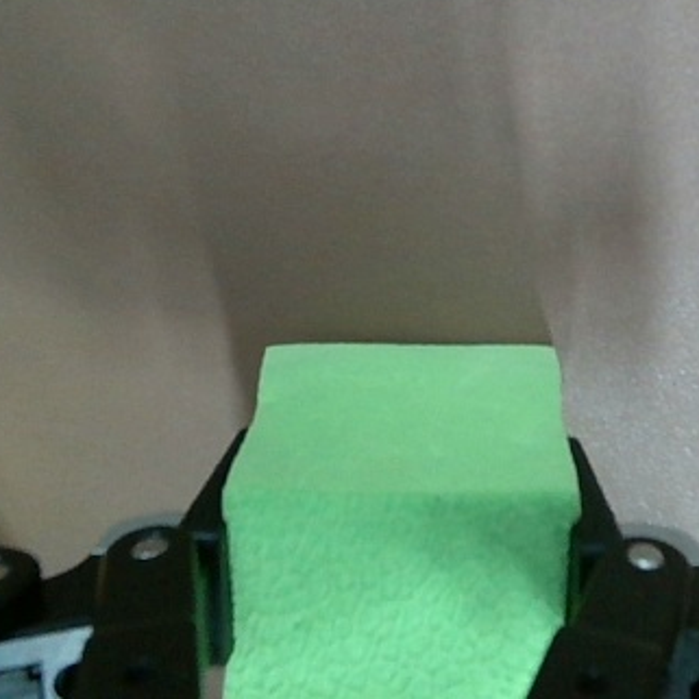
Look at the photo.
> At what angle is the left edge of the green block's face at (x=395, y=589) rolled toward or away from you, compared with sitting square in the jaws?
1° toward me.
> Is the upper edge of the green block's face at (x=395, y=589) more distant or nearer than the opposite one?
Nearer.
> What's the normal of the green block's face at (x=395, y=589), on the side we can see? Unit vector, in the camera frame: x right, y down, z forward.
[-0.12, 0.27, -0.95]
